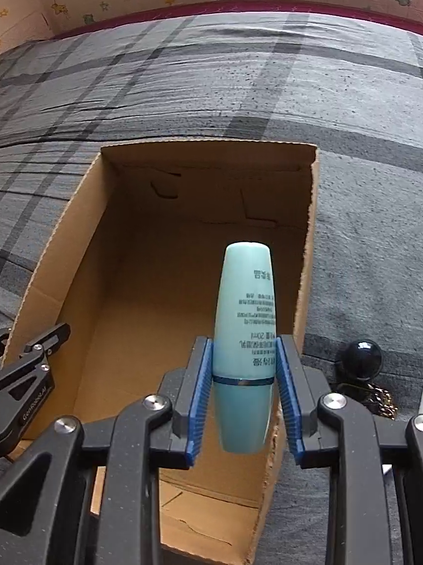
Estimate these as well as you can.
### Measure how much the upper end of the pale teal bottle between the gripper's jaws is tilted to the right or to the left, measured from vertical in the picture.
2 degrees right

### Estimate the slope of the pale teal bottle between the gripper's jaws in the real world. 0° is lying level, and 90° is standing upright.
13 degrees

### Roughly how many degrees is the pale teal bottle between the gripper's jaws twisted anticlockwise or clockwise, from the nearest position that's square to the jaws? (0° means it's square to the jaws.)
2 degrees clockwise

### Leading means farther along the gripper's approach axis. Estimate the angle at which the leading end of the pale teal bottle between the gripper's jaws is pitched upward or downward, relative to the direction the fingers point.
63 degrees up

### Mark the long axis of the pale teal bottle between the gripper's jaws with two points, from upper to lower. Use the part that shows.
[248, 241] and [240, 454]

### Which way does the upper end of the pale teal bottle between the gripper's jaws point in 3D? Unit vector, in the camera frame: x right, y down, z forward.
x=0.05, y=-0.99, z=0.15

